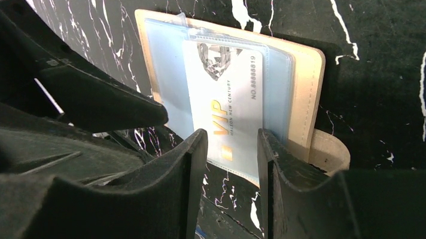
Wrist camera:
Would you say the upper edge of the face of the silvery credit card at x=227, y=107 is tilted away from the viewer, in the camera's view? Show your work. Normal (right, down, forward): (-0.65, 0.44, -0.62)
Result: no
